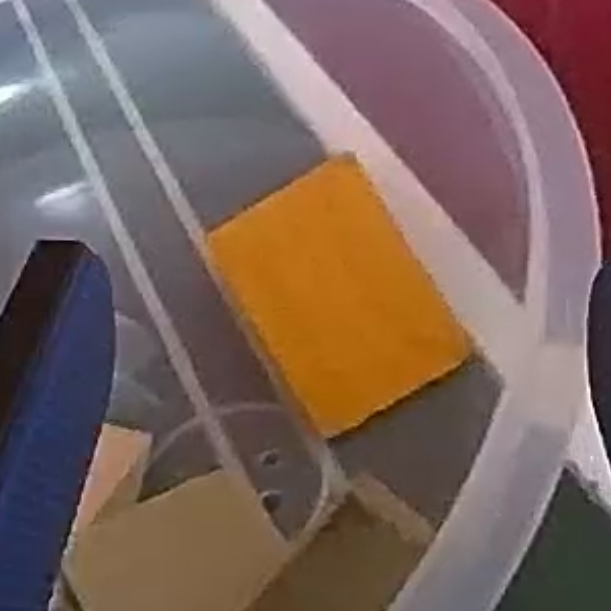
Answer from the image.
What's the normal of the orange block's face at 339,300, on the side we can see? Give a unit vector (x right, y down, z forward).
(-0.02, 0.03, -1.00)
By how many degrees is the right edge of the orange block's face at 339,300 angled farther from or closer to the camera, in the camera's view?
0°.
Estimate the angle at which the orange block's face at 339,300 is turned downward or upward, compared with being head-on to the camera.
1° downward.
